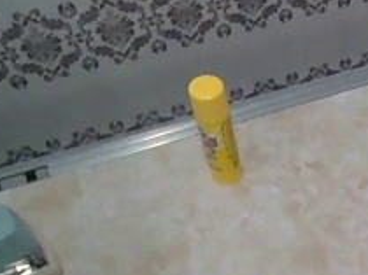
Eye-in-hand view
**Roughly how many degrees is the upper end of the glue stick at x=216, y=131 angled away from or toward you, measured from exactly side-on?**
Toward me by 46 degrees.

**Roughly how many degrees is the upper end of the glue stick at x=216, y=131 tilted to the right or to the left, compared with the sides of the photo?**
To the left by 15 degrees.

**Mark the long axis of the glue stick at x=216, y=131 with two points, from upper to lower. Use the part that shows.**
x=201, y=74 and x=231, y=185

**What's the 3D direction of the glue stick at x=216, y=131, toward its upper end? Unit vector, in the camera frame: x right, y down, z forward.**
[-0.19, -0.67, -0.72]

